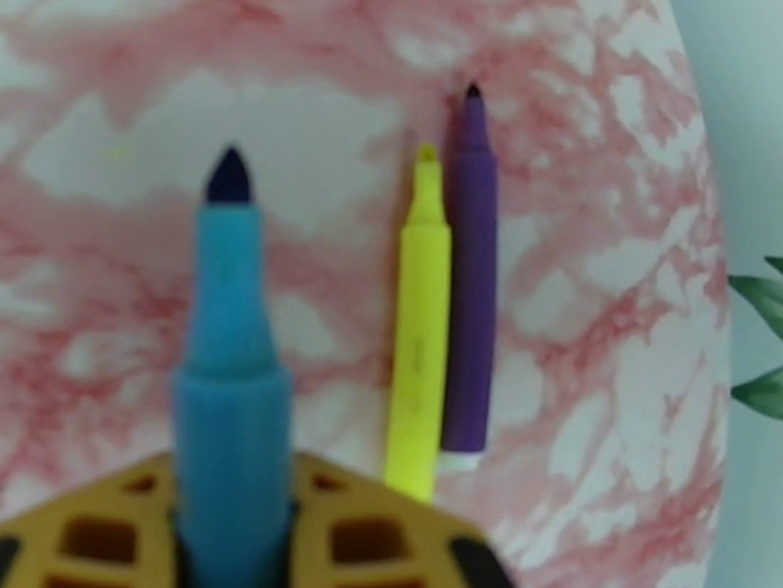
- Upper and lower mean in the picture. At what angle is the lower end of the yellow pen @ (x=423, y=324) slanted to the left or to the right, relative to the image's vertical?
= To the left by 3 degrees.
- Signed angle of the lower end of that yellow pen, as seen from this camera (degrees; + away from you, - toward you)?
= -1
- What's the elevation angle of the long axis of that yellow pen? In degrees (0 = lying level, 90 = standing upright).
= 1 degree.
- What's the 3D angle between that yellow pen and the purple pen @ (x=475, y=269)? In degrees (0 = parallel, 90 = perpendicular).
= 1 degree.
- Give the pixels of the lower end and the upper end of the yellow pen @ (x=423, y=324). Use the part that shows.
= (x=409, y=500) and (x=424, y=145)
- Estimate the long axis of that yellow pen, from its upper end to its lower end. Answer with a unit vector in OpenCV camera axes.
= x=-0.02, y=1.00, z=-0.06
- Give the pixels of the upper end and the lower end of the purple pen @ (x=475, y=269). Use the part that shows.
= (x=468, y=84) and (x=465, y=452)
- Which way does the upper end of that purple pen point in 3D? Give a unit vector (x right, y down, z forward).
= x=0.03, y=-1.00, z=0.09
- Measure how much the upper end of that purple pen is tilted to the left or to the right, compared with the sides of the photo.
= To the right by 1 degree.
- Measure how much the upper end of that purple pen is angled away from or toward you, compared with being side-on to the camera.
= Away from me by 8 degrees.
